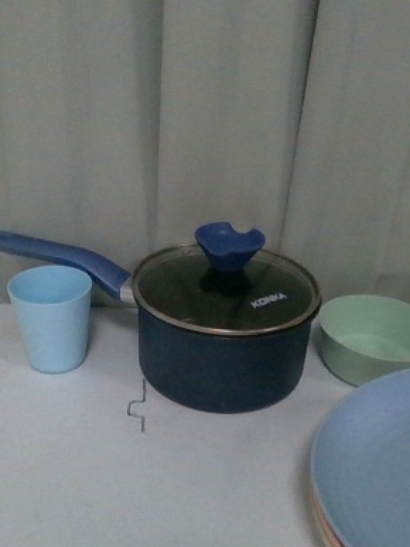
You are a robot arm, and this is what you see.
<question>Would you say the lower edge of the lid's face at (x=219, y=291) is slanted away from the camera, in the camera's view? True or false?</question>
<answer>False.</answer>
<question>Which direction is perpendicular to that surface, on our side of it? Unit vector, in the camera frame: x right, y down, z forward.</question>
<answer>[0.05, -0.88, -0.47]</answer>
